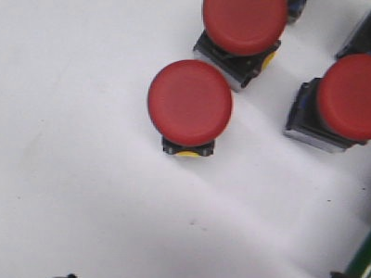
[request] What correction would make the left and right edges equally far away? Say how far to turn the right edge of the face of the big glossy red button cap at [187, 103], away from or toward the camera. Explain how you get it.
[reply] Normal (right, down, forward): (-0.04, -0.15, -0.99)
Result: Turn it away from the camera by 2°.
